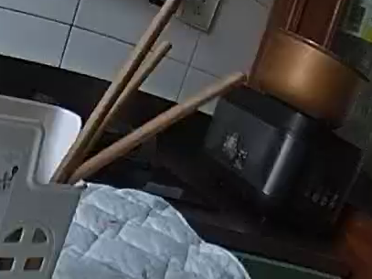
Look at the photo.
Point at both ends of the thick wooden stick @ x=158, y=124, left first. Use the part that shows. x=73, y=178 and x=244, y=74
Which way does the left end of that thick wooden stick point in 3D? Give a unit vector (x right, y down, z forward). x=-0.84, y=0.52, z=0.13
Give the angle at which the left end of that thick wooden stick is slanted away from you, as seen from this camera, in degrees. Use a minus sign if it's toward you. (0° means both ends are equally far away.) 9
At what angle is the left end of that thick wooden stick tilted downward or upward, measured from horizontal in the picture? 31 degrees down
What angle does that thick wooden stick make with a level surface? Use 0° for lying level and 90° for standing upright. 54 degrees
